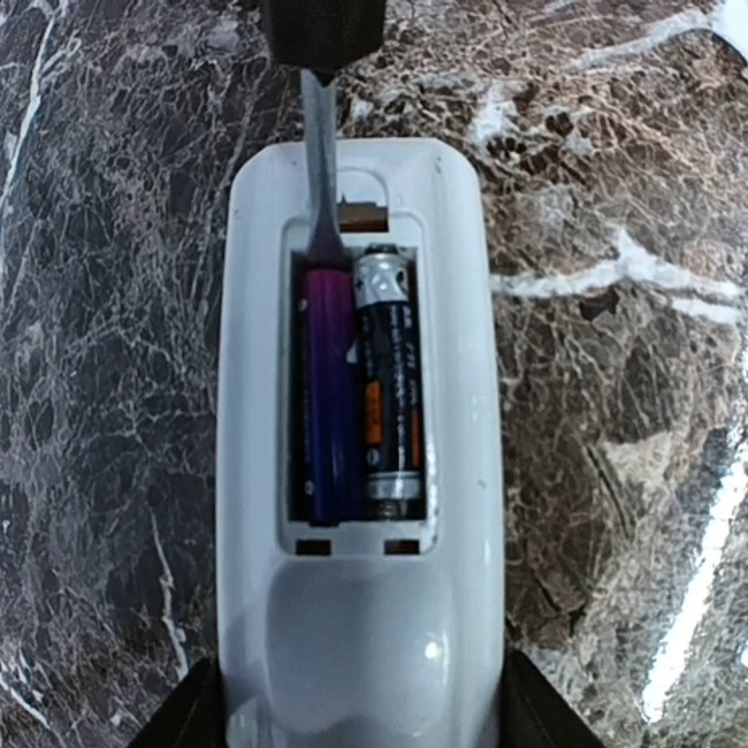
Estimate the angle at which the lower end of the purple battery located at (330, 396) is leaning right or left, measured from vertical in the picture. 2° right
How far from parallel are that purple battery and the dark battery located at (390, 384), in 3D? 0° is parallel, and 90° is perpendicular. 0°
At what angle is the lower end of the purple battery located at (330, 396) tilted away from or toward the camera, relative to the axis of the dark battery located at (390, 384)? 0°
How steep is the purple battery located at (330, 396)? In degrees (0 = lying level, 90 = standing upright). 12°
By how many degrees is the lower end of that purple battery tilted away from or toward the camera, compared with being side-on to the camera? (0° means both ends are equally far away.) 10° toward the camera
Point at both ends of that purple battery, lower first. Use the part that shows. (335, 524) and (325, 268)
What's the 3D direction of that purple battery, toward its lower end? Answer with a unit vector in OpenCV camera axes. x=0.05, y=0.98, z=-0.20
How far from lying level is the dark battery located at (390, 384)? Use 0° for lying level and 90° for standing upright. 12°
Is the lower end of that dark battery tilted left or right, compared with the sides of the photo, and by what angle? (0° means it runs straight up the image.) 4° right
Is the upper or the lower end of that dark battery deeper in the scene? The upper end
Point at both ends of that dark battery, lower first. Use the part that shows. (399, 520) and (380, 249)
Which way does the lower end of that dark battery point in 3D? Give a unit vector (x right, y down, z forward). x=0.06, y=0.98, z=-0.20
